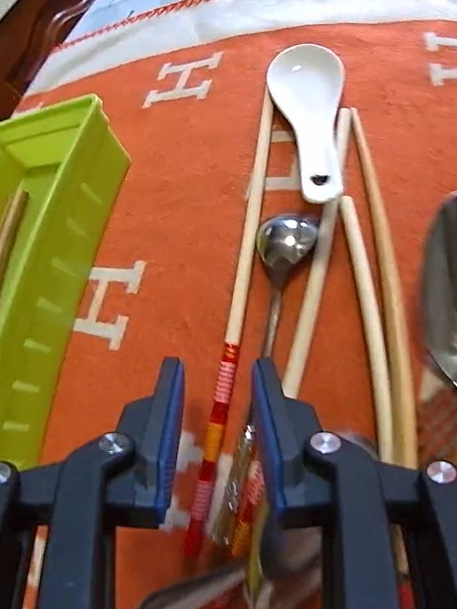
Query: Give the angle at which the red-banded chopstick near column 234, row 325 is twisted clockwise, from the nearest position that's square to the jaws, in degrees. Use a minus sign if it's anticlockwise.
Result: 12
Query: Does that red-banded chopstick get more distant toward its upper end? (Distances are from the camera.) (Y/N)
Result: Y
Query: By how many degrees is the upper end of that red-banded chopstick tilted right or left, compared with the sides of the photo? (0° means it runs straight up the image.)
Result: right by 10°
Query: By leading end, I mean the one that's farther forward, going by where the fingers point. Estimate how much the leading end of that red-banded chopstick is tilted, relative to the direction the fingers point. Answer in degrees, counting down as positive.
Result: -56
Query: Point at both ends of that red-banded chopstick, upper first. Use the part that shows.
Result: column 270, row 89 and column 191, row 557
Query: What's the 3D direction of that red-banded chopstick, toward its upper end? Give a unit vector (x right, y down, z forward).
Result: (0.17, -0.96, 0.23)
